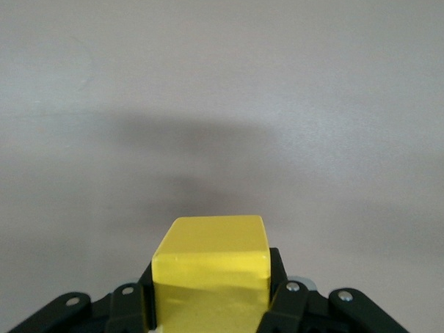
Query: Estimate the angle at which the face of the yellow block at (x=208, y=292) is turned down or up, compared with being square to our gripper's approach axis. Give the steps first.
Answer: Normal (right, down, forward): (-0.05, 0.14, -0.99)
Fingers: (0.04, -0.14, 0.99)
Result: 0 deg
